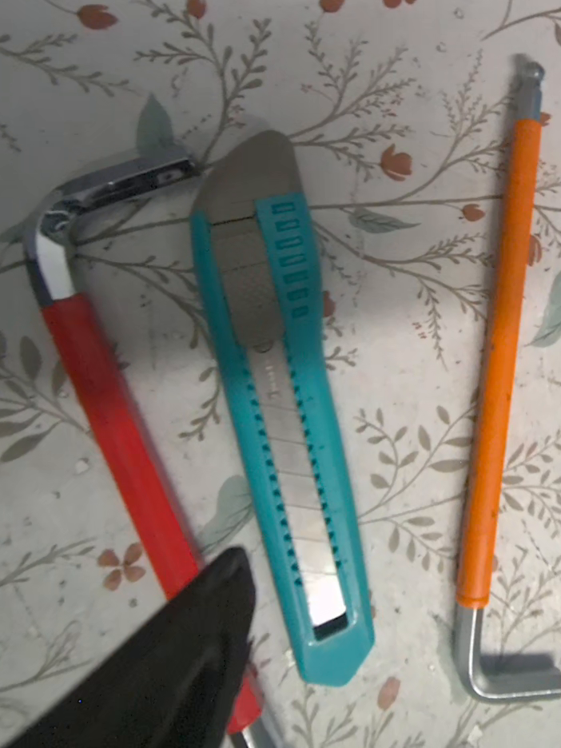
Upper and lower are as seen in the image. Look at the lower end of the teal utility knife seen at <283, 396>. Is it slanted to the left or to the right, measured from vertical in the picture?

To the right

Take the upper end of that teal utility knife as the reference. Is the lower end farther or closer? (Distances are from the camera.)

Farther

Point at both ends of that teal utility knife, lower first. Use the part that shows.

<344, 683> and <228, 135>

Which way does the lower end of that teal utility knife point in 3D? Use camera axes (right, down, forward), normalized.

(0.23, 0.96, 0.16)

